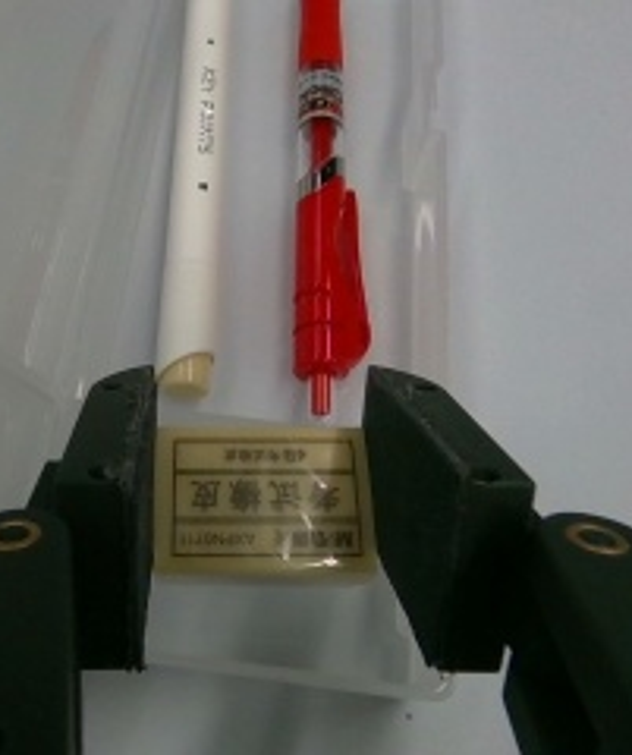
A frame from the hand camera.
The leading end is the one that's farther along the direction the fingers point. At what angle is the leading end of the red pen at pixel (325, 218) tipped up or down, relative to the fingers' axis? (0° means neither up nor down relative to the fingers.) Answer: 48° up
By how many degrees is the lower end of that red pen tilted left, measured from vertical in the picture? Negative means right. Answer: -3
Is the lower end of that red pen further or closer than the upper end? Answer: closer
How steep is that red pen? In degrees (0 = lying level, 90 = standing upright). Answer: 1°
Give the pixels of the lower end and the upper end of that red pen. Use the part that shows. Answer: (334, 413) and (315, 0)
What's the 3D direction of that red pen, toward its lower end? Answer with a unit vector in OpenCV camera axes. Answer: [0.03, 0.91, -0.41]
